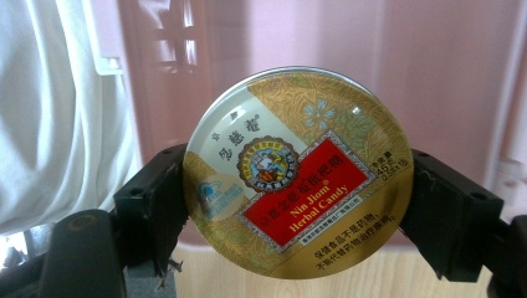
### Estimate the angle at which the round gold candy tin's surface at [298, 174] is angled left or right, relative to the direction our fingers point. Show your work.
Normal (right, down, forward): (-0.05, 0.30, -0.95)
Fingers: (-0.01, -0.30, 0.96)
Result: 3 deg left

